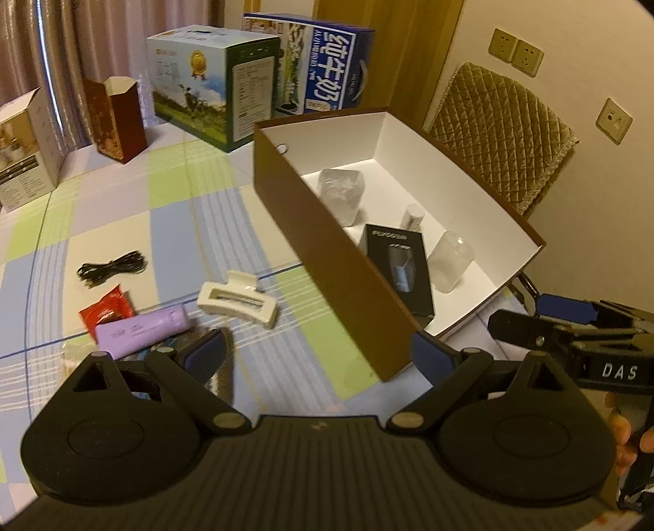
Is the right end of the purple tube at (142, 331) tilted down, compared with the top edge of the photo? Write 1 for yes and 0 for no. 0
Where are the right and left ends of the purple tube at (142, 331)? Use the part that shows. (188, 315) and (98, 346)
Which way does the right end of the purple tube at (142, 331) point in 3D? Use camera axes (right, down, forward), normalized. [0.90, -0.33, 0.28]
